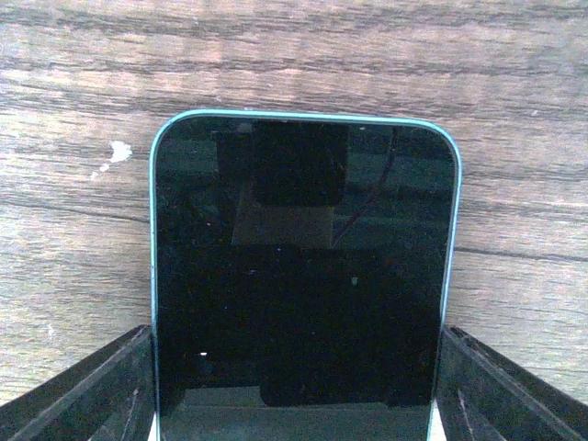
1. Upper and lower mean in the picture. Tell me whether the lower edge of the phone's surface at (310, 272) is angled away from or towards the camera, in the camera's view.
Away from the camera.
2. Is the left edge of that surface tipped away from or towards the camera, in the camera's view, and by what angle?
Towards the camera by 4 degrees.
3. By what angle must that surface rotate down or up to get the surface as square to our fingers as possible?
Turn it down by 17 degrees.
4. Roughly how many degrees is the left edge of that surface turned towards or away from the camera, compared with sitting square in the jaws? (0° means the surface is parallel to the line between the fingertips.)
Towards the camera by 2 degrees.
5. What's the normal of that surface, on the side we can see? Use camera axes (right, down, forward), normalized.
x=0.02, y=0.14, z=-0.99
